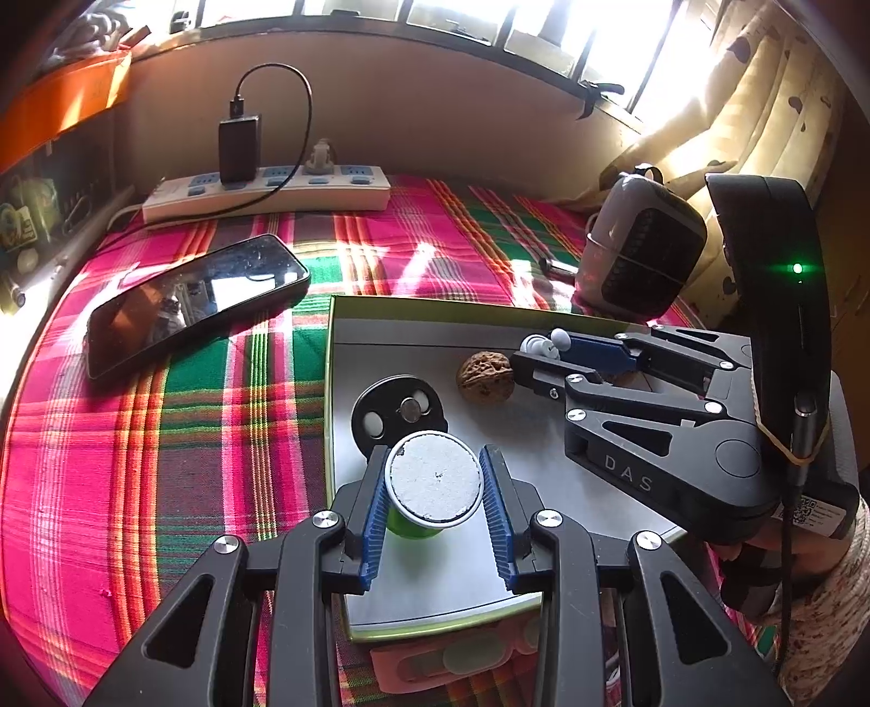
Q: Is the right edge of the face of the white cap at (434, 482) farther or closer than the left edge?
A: Farther.
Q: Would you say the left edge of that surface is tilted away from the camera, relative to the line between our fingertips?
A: No.
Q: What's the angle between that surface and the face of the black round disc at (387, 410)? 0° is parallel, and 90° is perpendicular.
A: 22 deg.
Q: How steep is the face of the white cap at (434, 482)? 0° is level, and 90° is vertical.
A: 4 deg.
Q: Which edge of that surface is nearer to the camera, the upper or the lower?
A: Lower.
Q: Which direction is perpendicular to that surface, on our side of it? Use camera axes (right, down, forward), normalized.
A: (0.26, -0.60, -0.75)
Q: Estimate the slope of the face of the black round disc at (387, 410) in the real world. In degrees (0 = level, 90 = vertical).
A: 26 deg.
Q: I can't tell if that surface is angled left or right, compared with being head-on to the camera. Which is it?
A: Right.
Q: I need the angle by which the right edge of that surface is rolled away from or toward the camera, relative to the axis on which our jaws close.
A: 20 deg away.
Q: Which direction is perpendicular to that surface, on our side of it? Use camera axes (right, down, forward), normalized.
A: (0.36, -0.26, -0.89)
